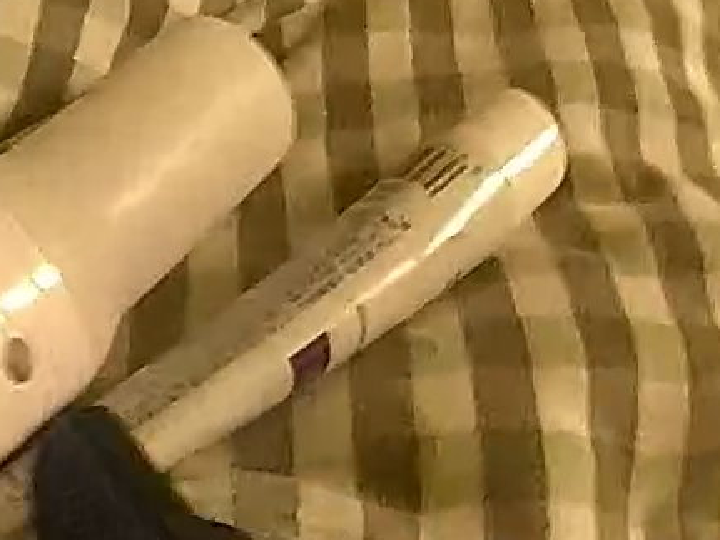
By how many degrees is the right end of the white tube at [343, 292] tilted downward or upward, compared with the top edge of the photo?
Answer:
up by 37°
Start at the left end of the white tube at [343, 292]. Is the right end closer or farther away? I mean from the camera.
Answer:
farther away
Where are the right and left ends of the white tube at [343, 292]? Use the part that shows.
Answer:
[552, 115] and [114, 448]
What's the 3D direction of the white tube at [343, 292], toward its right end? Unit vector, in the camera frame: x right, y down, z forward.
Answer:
[0.74, -0.50, 0.45]
